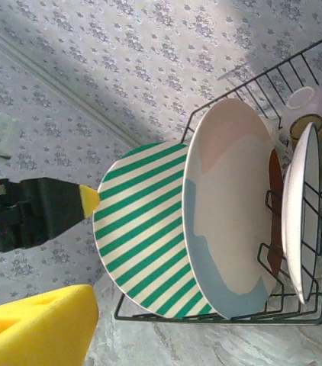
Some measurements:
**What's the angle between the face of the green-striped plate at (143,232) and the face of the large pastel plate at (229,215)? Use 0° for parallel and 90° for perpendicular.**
30 degrees

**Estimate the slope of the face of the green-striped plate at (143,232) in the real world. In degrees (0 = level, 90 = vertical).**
75 degrees

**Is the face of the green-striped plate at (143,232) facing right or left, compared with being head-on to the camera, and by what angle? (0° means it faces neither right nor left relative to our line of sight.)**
right by 18 degrees

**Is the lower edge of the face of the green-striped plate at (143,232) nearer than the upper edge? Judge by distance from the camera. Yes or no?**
yes

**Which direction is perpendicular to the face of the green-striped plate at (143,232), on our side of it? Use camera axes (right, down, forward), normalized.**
[0.36, -0.34, -0.87]

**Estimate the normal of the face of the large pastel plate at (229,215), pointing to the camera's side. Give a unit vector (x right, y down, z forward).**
[0.74, -0.06, -0.67]

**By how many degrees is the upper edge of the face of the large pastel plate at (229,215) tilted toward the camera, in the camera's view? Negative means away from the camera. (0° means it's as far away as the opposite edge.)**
-1

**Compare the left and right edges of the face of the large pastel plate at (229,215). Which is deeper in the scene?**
the right edge

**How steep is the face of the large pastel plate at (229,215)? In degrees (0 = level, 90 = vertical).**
76 degrees

